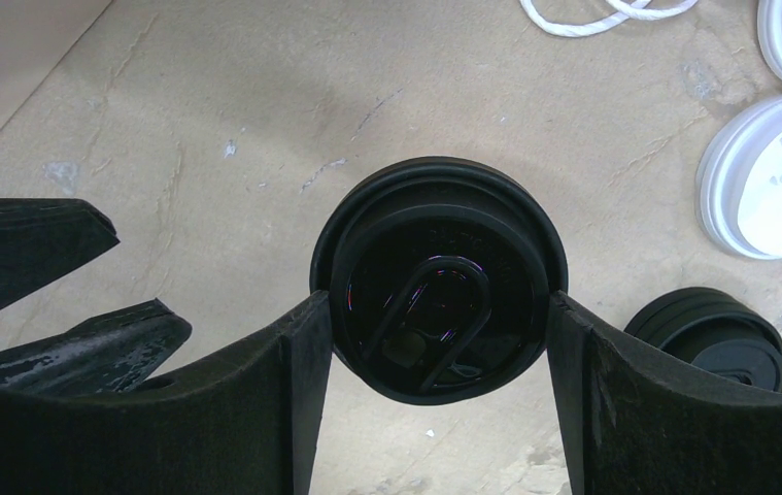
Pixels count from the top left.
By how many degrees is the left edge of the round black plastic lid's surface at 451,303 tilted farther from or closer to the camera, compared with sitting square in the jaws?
0°.
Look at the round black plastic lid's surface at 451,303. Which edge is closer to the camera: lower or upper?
Upper.
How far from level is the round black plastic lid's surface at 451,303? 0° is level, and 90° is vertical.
6°.
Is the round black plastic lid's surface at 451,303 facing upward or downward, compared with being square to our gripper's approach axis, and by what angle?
Up by 35°.
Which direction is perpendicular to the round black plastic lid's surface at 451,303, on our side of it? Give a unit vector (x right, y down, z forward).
x=-0.11, y=0.27, z=-0.96
